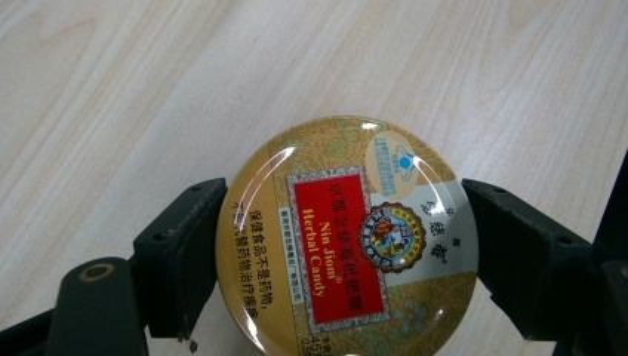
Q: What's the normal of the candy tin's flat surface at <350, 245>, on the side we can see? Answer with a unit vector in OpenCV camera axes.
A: (0.08, -0.13, -0.99)
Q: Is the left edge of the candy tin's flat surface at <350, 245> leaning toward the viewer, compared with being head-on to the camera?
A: yes
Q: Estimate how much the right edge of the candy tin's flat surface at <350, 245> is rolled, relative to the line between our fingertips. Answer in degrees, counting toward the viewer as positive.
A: -4
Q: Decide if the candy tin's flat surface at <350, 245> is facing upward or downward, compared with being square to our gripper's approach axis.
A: upward
